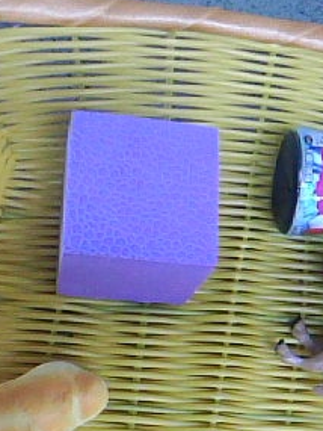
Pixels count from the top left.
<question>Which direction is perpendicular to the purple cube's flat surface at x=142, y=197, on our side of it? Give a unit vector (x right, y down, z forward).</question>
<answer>[0.16, -0.40, -0.90]</answer>
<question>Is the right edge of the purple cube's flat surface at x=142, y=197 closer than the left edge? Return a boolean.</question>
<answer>False</answer>
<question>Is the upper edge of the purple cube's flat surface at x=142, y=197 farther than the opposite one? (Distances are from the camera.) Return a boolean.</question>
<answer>True</answer>
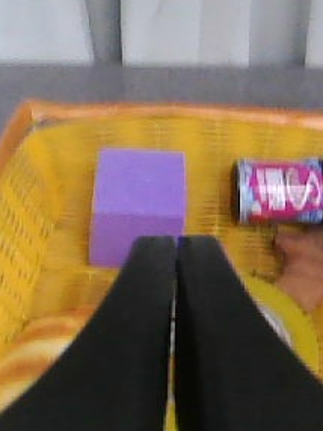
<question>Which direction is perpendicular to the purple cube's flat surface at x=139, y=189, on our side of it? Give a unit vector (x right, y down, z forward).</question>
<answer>[0.07, -0.68, -0.73]</answer>
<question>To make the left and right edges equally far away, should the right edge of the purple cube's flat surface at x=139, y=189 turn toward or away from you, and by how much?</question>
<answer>Turn it 4° toward me.</answer>
